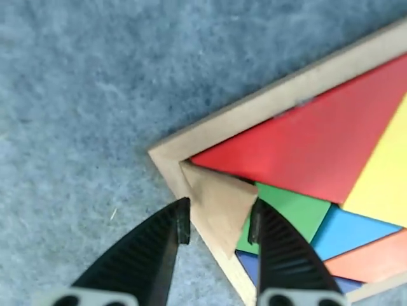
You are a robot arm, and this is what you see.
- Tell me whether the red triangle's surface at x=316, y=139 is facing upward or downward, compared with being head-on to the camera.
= down
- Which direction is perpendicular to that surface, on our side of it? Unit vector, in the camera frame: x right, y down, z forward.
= x=-0.01, y=0.36, z=-0.93
